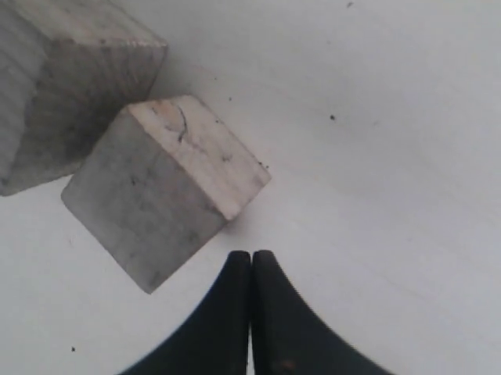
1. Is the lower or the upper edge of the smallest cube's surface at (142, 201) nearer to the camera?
The upper edge.
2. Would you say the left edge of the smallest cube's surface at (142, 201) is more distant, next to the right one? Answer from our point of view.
Yes.
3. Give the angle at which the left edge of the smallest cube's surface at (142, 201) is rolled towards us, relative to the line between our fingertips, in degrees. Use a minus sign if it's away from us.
-20
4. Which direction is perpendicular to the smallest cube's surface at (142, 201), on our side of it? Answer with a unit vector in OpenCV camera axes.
[-0.32, 0.31, -0.90]
